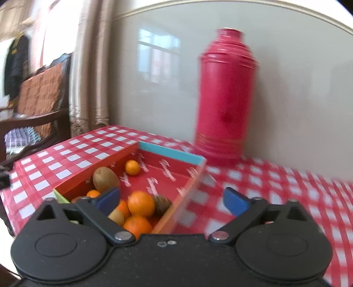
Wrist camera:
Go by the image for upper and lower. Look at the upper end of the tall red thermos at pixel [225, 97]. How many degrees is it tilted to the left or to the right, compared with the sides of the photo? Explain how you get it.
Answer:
Ends: upper [228, 28]; lower [216, 166]
Result: 5 degrees to the right.
